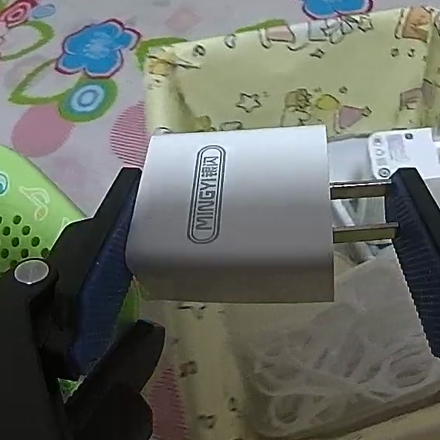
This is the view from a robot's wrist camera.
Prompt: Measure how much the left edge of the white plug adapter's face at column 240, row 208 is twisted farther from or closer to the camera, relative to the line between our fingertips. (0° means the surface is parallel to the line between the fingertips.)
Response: farther by 6 degrees

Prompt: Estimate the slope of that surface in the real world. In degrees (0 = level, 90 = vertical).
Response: 9 degrees

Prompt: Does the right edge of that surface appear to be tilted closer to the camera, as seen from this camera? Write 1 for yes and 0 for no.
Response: 1

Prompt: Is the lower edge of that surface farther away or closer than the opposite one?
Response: closer

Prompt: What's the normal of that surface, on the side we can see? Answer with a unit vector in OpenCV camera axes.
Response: (-0.19, -0.37, -0.91)

